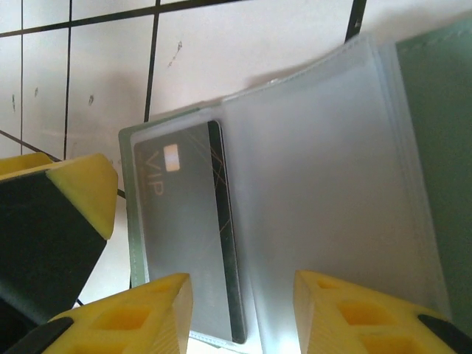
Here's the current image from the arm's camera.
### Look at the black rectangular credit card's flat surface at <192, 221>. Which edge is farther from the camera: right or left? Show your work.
Normal (right, down, forward): x=-0.61, y=0.05, z=-0.79
Result: left

